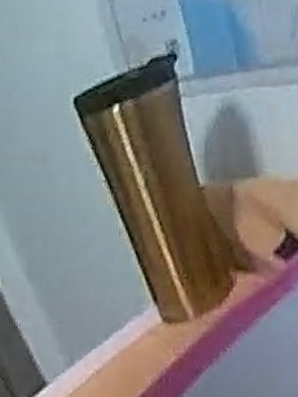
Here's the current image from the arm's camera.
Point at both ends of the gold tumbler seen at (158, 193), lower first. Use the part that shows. (205, 312) and (119, 73)
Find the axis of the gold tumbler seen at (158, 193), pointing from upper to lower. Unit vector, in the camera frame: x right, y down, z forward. [0.38, 0.88, 0.29]
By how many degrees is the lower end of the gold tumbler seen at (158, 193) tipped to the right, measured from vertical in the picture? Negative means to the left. 20
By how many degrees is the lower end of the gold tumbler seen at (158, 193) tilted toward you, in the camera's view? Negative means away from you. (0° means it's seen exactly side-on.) -17
